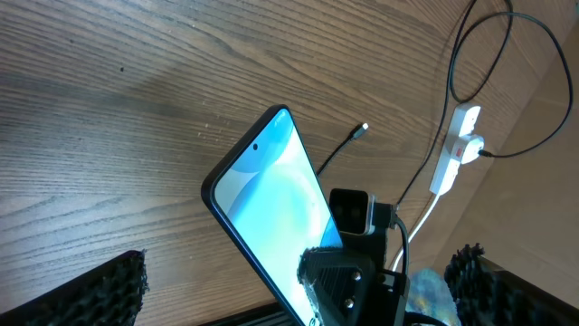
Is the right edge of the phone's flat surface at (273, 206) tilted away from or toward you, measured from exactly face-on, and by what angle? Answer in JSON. {"direction": "away", "degrees": 50}
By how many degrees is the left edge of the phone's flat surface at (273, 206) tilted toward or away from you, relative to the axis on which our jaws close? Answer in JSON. {"direction": "toward", "degrees": 52}
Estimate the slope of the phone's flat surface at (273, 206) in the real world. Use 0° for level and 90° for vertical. 24 degrees.
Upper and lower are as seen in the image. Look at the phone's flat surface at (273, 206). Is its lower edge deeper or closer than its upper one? Deeper.
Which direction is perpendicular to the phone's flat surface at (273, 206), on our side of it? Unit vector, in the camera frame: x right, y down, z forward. (0.79, 0.08, -0.61)
